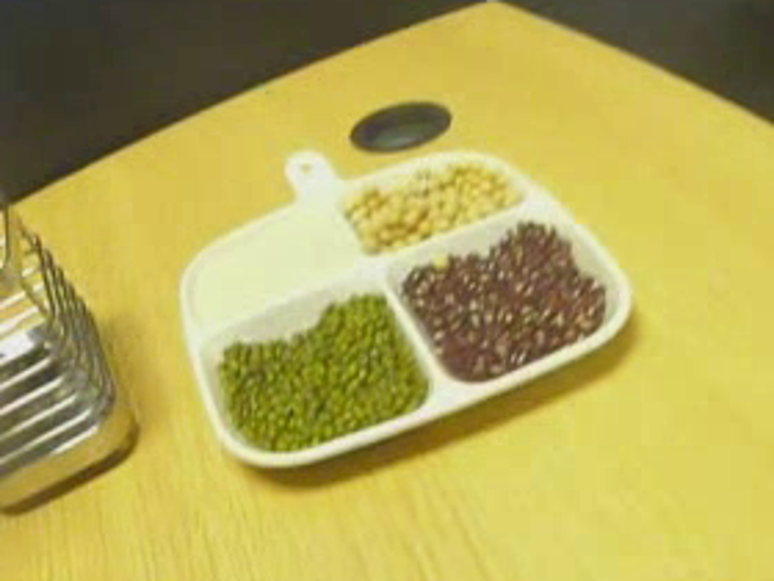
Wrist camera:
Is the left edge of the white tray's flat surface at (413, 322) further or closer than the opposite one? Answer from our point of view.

further

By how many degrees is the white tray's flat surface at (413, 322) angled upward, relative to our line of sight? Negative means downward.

46

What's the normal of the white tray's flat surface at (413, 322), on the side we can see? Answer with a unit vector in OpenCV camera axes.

(-0.27, -0.72, -0.64)

